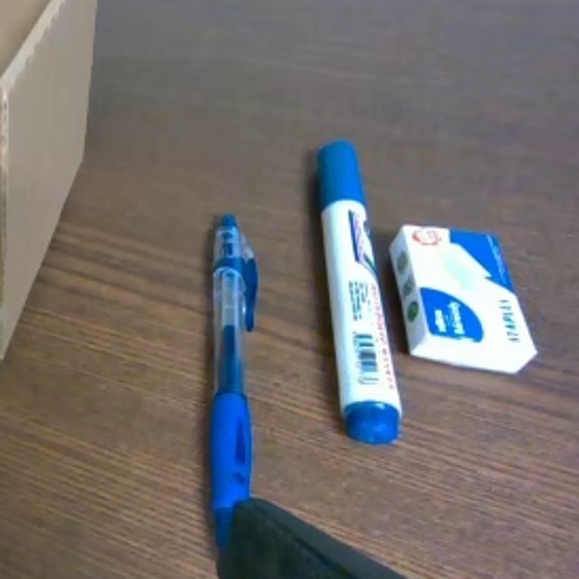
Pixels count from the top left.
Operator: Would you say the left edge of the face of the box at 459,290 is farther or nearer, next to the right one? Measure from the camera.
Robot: nearer
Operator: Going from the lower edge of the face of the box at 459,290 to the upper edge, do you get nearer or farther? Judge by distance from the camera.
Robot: farther
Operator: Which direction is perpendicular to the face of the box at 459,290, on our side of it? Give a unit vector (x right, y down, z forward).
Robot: (0.26, -0.63, -0.73)
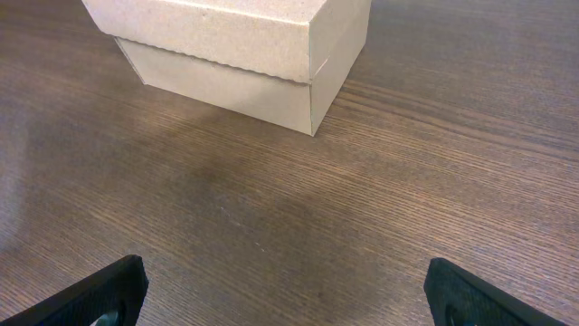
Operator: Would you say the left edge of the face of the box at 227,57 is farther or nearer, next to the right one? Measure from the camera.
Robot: farther
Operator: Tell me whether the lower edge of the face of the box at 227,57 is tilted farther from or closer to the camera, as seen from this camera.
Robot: farther
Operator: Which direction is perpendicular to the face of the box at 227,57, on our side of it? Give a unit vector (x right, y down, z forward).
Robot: (-0.43, 0.80, -0.41)
